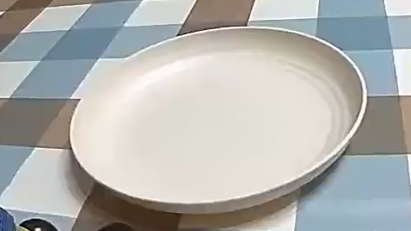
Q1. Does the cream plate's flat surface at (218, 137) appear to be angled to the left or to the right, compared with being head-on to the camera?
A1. Left.

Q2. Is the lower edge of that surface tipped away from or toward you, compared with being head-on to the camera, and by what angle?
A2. Toward by 50°.

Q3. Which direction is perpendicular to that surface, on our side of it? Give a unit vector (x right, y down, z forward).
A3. (-0.16, -0.78, -0.60)

